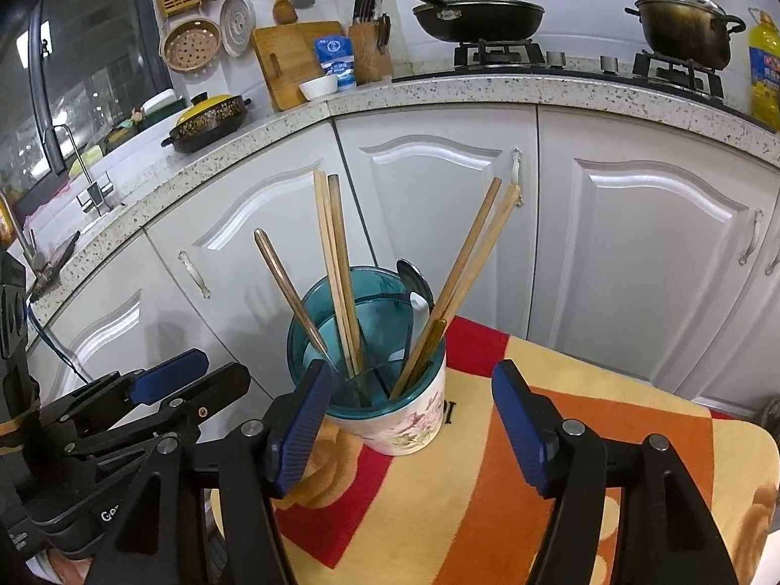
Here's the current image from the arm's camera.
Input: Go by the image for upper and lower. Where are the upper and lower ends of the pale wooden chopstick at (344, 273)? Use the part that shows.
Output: (333, 174) and (360, 372)
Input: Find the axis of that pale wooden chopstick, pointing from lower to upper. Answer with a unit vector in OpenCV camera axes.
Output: (-0.12, -0.97, -0.21)
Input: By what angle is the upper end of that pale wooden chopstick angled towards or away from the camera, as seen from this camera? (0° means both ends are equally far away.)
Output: towards by 8°
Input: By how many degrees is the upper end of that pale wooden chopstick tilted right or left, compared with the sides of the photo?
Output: left by 8°
